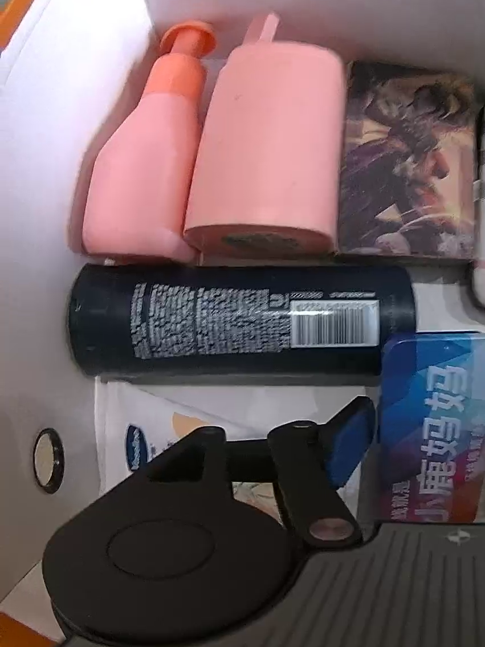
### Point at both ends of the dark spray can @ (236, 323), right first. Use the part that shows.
(416, 318) and (65, 325)

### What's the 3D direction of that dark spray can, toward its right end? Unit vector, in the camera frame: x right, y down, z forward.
(0.99, -0.03, -0.15)

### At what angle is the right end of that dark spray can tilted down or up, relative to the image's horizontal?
1 deg up

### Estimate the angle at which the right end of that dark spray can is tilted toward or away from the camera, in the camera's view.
12 deg toward the camera

